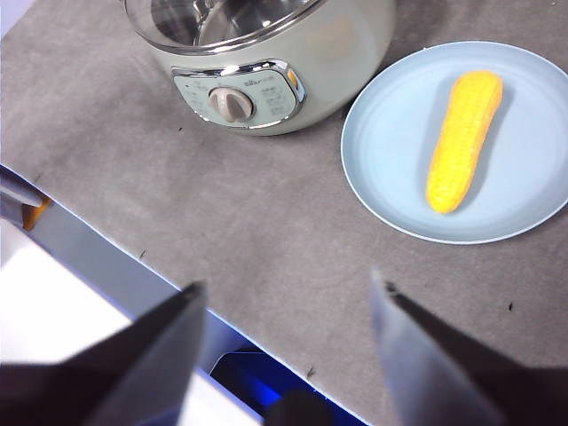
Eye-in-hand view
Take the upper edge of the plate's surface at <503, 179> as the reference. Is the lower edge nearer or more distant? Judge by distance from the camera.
nearer
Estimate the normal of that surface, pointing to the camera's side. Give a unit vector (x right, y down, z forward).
x=-0.32, y=-0.39, z=-0.87
